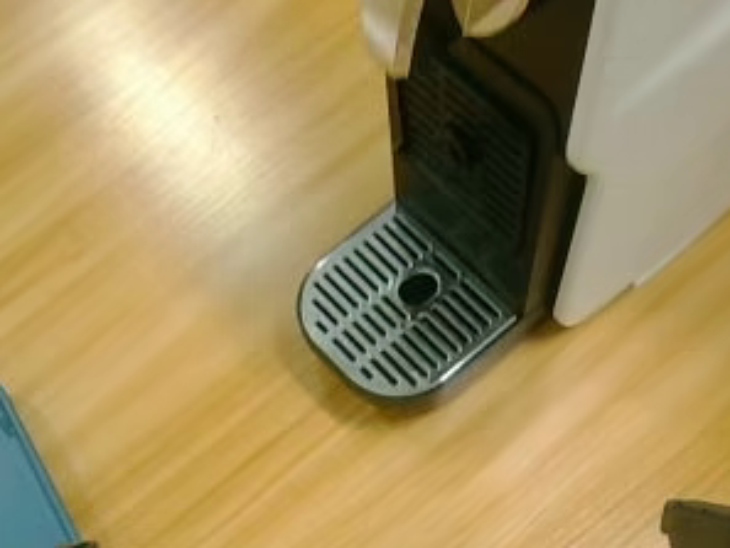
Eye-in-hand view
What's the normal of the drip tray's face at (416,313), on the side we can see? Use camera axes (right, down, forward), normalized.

[-0.09, -0.60, -0.80]

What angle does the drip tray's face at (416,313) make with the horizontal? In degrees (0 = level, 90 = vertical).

1°

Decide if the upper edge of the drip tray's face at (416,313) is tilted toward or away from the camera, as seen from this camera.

away

